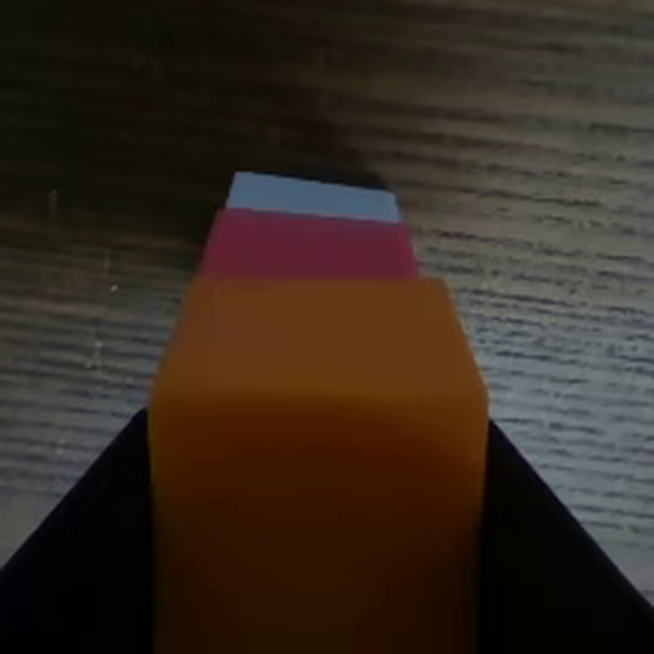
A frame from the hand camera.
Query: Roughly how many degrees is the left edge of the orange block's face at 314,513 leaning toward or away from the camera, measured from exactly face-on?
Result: 3 degrees toward the camera
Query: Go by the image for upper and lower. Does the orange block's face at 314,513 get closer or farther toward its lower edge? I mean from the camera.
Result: farther
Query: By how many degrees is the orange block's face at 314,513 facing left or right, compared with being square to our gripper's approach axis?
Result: 7 degrees right
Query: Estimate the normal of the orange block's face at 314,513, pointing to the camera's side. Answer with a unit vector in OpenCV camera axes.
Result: x=0.06, y=0.30, z=-0.95
